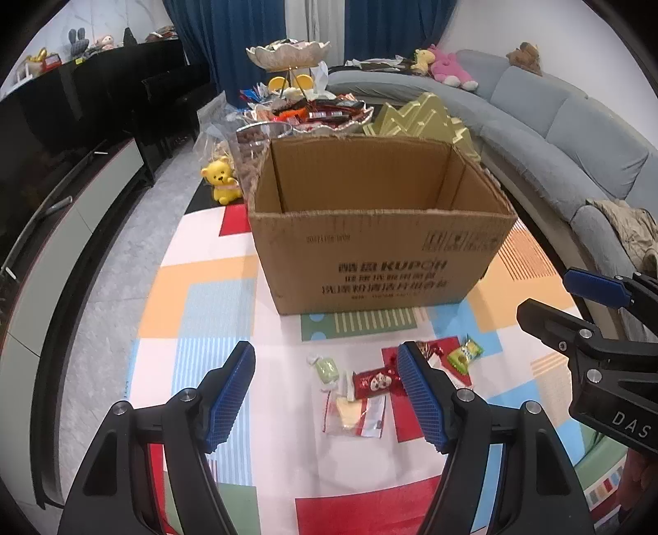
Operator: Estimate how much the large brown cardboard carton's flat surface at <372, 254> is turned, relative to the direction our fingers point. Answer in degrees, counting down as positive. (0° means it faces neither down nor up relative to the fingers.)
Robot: 40
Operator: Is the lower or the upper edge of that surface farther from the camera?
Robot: the lower edge
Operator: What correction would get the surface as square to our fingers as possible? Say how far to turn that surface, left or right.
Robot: turn it 3° left
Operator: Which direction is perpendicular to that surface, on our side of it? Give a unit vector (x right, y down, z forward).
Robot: [0.05, 0.79, -0.61]
